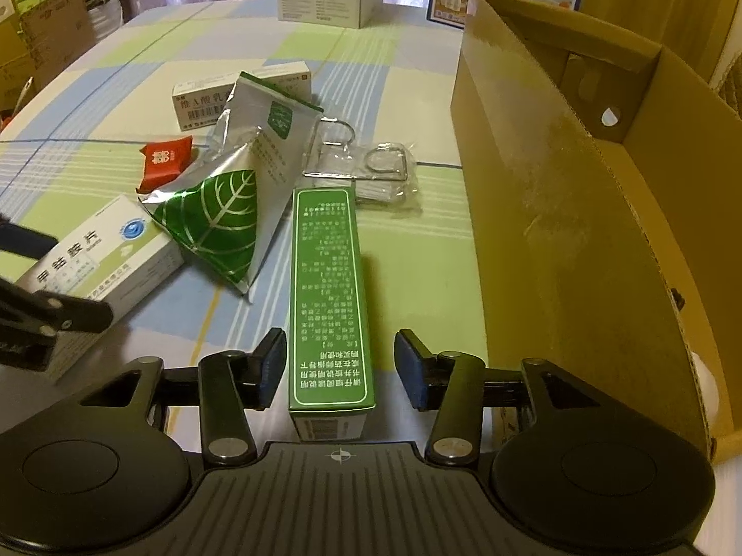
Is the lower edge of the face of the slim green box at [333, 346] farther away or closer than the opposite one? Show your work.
Normal (right, down, forward): x=0.05, y=-0.59, z=-0.80
Result: closer
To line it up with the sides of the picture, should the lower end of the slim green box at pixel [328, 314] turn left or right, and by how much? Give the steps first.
Ends: lower [336, 439]; upper [321, 187]
Result: turn it 3 degrees left
